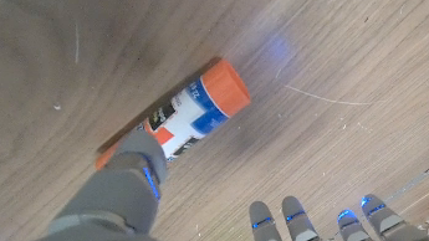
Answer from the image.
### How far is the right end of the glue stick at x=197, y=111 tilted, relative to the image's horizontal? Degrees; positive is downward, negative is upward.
-37

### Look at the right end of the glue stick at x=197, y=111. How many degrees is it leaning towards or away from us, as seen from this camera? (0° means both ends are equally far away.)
towards by 17°

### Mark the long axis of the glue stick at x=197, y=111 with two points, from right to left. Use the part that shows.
x=240, y=78 and x=151, y=146

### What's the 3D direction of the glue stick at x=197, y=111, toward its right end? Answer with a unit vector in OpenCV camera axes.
x=0.78, y=-0.57, z=-0.26

